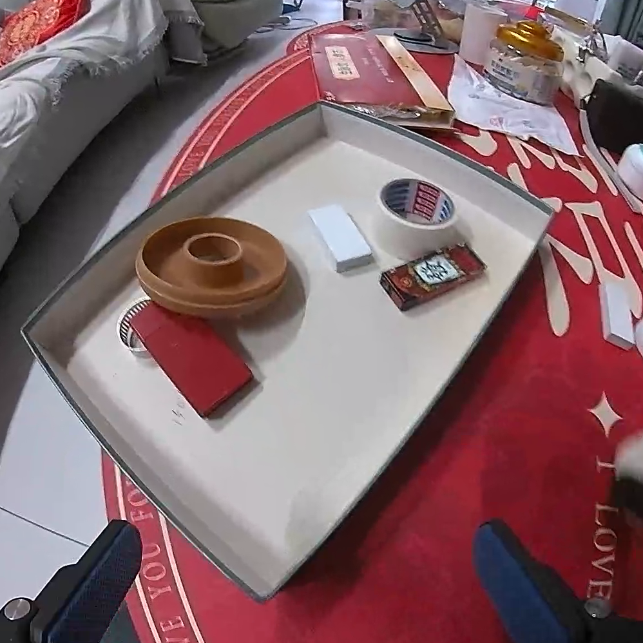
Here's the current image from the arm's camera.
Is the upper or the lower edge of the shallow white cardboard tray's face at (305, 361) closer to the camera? the lower edge
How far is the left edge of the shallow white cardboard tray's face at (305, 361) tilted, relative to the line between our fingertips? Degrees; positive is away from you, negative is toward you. 4
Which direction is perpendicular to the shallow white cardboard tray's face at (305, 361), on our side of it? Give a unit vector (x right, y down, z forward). (-0.02, -0.54, -0.84)
